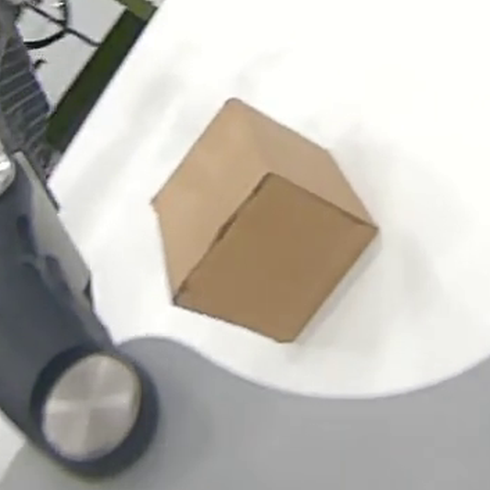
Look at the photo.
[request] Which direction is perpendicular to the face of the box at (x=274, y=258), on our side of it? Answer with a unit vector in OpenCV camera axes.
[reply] x=0.19, y=0.61, z=-0.77
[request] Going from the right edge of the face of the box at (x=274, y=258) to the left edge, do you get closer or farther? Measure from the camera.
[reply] Closer.
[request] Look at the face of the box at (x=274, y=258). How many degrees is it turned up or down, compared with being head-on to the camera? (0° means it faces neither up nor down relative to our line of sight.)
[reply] 39° down.
